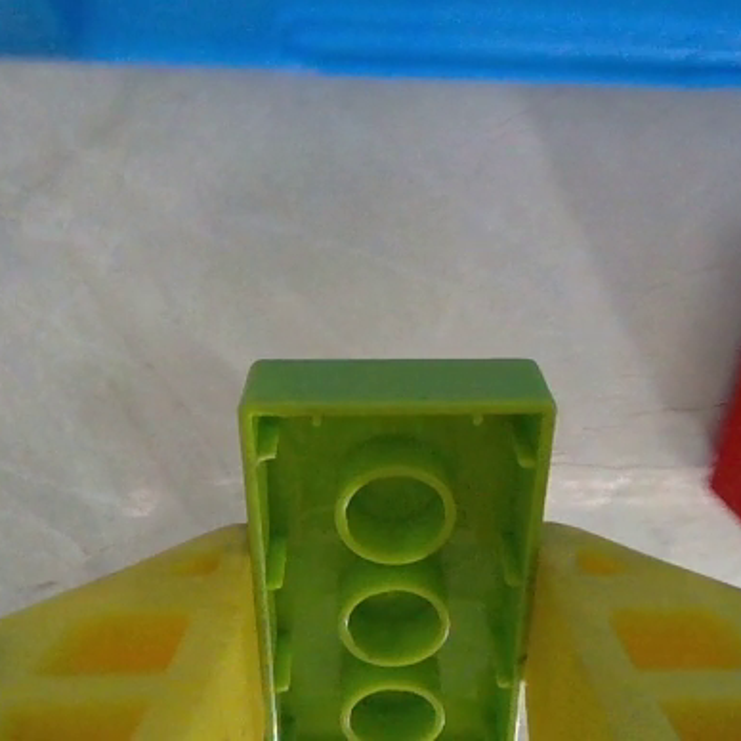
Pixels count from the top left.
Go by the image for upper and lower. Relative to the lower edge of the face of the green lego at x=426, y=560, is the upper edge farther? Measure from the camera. No
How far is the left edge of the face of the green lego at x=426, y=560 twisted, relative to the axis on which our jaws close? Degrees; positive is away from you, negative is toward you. -1
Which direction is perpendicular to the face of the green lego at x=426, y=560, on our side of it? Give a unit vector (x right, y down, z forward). [0.00, 0.41, -0.91]
